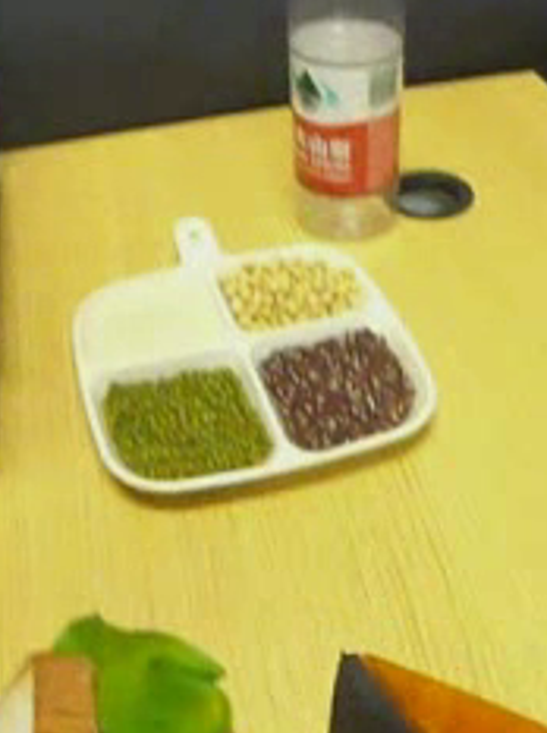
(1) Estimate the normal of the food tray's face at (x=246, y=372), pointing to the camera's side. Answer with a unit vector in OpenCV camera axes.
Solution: [-0.07, -0.67, -0.74]
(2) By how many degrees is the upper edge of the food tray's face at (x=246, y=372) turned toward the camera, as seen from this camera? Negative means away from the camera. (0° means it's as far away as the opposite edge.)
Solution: -42
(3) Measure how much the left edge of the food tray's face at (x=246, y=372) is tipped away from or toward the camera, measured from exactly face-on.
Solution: 7 deg away from the camera
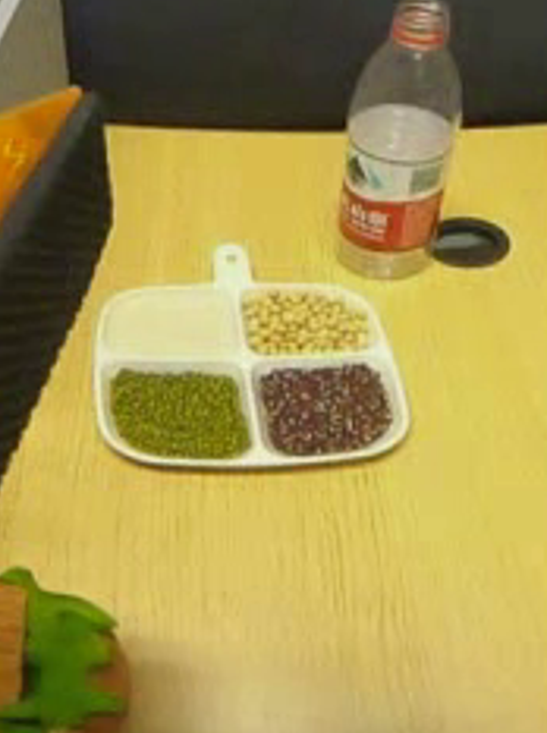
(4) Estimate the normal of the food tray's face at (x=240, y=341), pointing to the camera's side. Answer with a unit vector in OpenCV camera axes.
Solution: [-0.03, -0.52, -0.85]
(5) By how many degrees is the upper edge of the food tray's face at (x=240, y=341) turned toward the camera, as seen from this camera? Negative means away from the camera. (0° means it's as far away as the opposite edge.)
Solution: -33
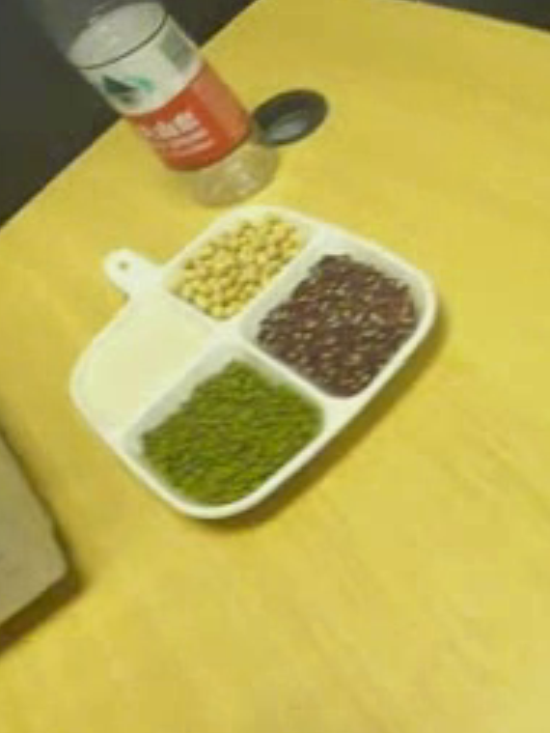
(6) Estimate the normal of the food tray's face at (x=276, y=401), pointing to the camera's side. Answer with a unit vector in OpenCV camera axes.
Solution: [-0.40, -0.52, -0.75]
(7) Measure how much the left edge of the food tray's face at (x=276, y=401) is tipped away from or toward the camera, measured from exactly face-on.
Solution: 27 deg away from the camera
